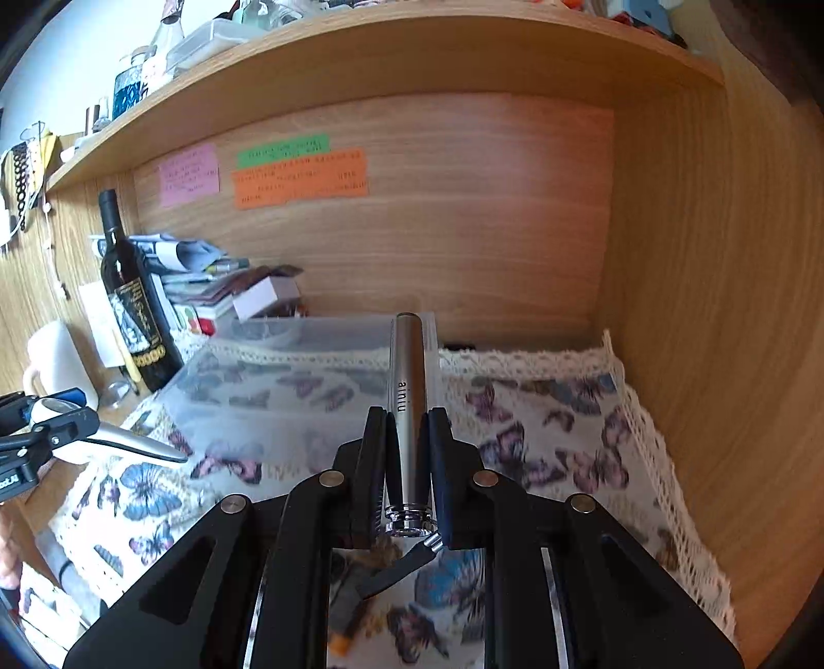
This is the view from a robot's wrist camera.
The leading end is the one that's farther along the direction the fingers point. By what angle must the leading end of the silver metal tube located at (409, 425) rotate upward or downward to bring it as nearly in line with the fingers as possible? Turn it 31° down.
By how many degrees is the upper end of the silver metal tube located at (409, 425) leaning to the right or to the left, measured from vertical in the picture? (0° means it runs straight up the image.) 1° left.
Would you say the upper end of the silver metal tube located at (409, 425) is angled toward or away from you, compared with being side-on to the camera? Away.
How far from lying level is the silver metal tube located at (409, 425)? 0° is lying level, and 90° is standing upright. 14°.
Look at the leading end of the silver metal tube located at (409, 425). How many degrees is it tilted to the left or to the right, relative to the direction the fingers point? 0°.
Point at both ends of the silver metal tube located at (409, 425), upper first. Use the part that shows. (407, 313) and (410, 536)
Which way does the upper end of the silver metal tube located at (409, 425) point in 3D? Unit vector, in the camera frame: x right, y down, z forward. x=-0.02, y=-0.70, z=0.71
